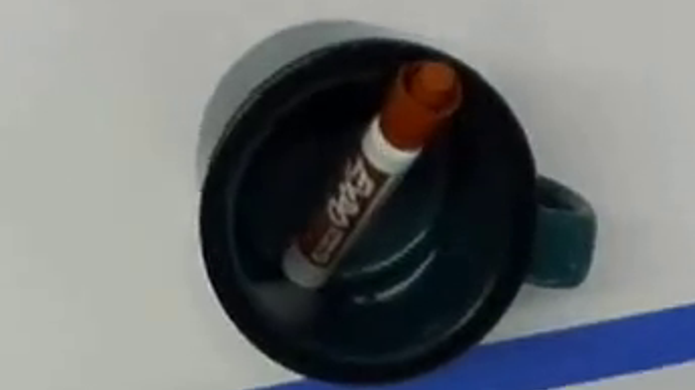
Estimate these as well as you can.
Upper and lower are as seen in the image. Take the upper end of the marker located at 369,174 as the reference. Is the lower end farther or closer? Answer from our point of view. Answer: farther
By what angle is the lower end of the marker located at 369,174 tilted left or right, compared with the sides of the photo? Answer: left by 35 degrees
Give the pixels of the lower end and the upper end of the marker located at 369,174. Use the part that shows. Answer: 293,282 and 448,62
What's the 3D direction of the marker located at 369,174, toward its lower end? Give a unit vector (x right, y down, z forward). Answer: [-0.38, 0.53, 0.76]
